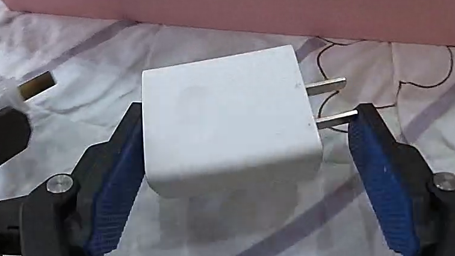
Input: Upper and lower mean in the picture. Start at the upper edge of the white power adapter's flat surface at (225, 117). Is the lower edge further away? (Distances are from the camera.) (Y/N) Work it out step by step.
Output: Normal (right, down, forward): (-0.12, -0.42, -0.90)
Result: N
